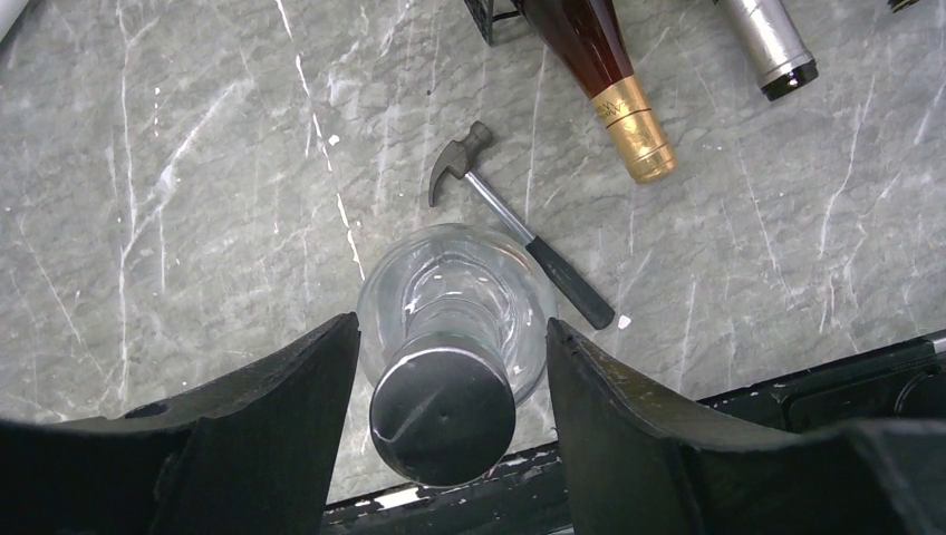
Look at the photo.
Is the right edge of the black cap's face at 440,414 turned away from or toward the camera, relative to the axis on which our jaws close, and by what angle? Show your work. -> Normal (right, down, forward): [0.01, 0.03, -1.00]
Line between the fingertips: [1.00, 0.01, 0.00]
Result: 1 deg away from the camera.
